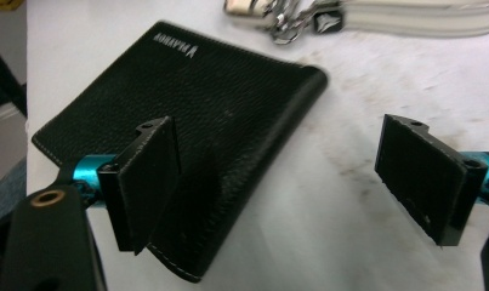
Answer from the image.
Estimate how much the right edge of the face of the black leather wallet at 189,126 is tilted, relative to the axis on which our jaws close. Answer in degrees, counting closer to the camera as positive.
13

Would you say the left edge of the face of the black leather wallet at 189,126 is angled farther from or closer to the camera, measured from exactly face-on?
Farther from the camera

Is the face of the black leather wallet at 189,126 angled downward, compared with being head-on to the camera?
No

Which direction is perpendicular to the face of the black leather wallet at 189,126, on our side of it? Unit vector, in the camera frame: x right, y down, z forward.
(-0.26, -0.47, -0.85)

